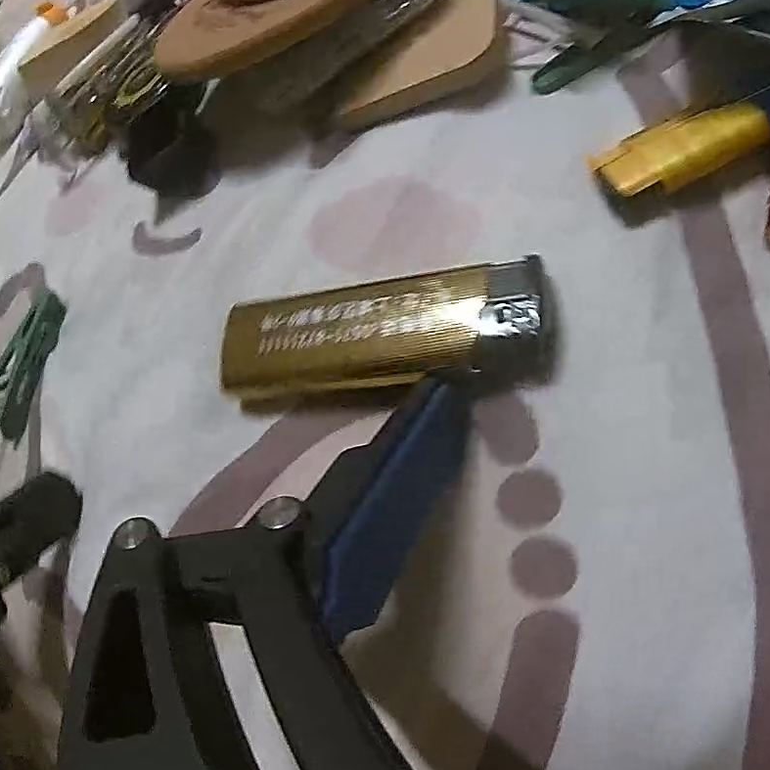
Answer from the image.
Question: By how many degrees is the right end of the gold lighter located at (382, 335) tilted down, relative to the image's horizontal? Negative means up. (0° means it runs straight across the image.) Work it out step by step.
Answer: Ends: right (551, 306); left (217, 358)
Result: -9

